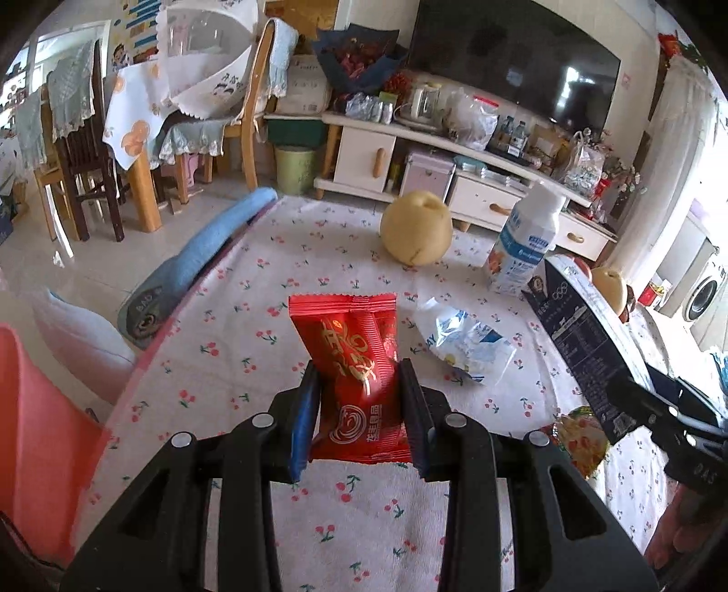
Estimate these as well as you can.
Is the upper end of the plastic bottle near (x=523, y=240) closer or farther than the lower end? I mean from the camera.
closer
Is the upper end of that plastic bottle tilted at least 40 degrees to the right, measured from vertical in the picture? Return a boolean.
false
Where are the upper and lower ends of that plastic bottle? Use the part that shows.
(x=549, y=186) and (x=494, y=293)
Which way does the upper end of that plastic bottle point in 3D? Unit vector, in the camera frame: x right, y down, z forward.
x=0.22, y=-0.75, z=-0.62
